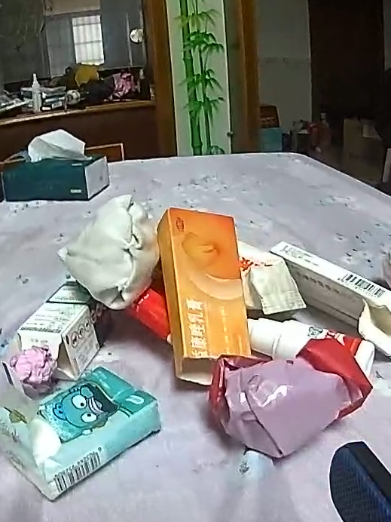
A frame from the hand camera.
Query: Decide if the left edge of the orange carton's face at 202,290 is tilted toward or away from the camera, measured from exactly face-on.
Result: Toward.
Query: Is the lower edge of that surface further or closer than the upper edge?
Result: Closer.
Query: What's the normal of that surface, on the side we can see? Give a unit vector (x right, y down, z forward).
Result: [0.42, -0.50, -0.76]
